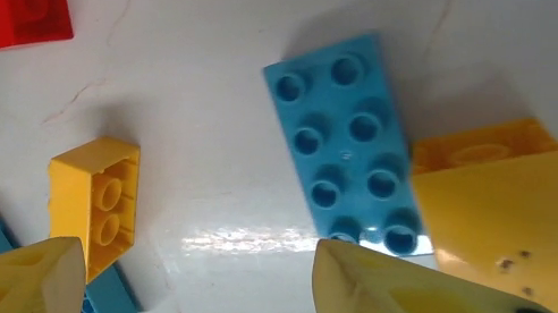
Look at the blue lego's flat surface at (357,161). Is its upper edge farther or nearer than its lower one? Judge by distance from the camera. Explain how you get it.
Normal (right, down, forward): x=-0.30, y=0.32, z=-0.90
Result: nearer
